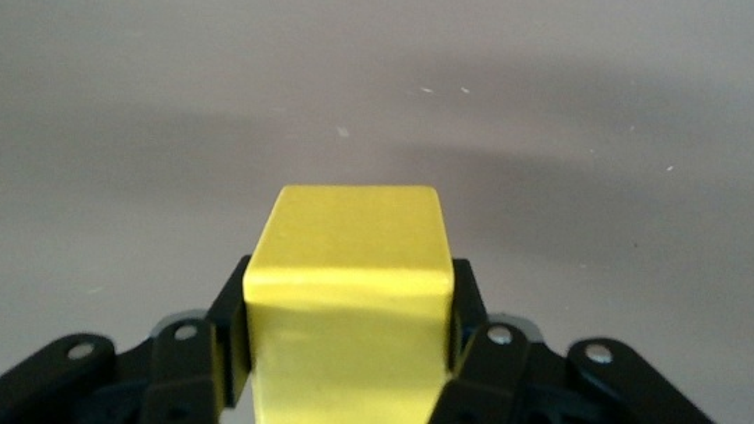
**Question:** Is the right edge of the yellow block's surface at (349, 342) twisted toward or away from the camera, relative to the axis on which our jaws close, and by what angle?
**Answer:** 0 degrees

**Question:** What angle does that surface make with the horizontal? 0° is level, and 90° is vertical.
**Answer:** 2 degrees

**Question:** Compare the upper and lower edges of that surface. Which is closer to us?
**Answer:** upper

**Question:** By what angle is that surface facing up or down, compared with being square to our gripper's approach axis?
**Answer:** 6 degrees down

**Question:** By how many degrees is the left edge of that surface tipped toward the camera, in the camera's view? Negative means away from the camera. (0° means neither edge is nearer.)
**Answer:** -5

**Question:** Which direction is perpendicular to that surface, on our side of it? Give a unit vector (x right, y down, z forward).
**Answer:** x=-0.03, y=0.43, z=-0.90

